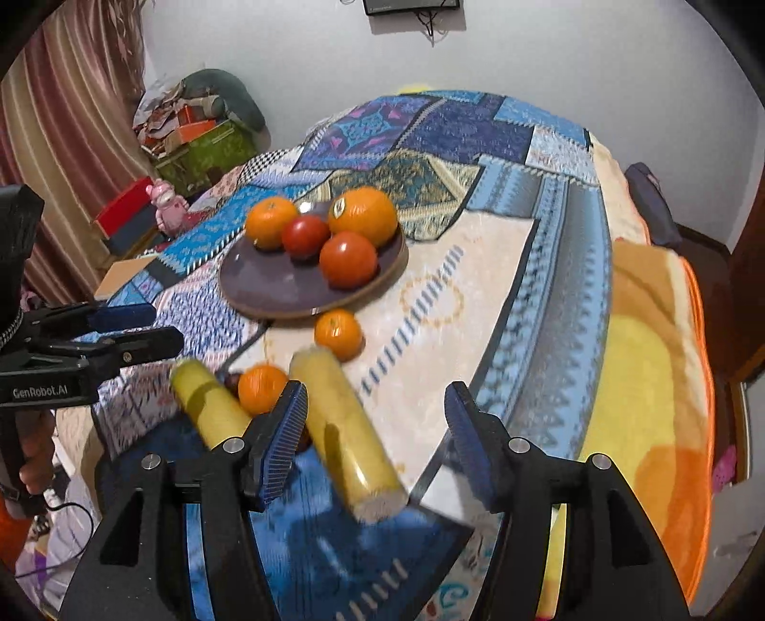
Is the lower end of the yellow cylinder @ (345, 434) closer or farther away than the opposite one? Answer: closer
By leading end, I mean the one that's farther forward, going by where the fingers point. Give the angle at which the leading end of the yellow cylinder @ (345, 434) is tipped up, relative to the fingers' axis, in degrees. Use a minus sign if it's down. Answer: 32
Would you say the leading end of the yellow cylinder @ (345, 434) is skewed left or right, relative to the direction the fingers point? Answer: left
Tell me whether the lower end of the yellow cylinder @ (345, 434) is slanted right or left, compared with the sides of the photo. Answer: right
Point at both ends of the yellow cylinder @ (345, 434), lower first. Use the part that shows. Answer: (385, 519) and (310, 345)
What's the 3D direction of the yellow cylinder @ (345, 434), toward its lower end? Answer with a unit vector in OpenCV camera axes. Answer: x=0.42, y=0.65, z=-0.63
